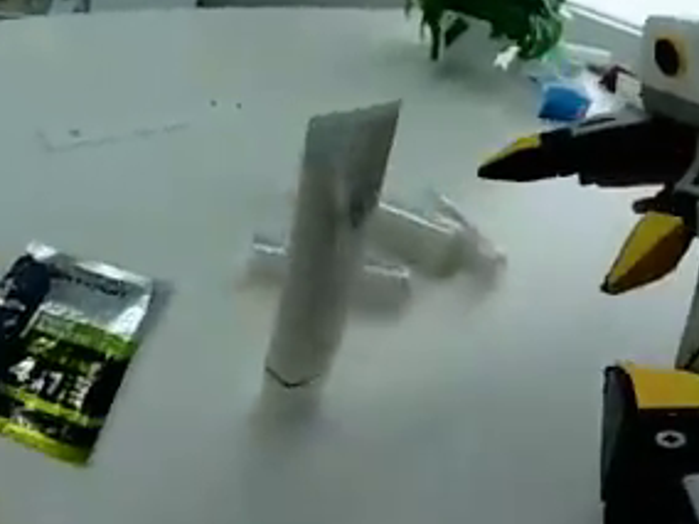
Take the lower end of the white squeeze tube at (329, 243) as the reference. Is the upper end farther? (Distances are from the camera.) nope
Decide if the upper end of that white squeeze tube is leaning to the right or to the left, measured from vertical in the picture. to the right
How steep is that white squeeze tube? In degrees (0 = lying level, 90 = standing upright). 88 degrees
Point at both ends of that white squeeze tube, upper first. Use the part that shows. (357, 93) and (297, 392)
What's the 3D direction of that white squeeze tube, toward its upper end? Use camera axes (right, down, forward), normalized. (0.18, -0.80, -0.57)
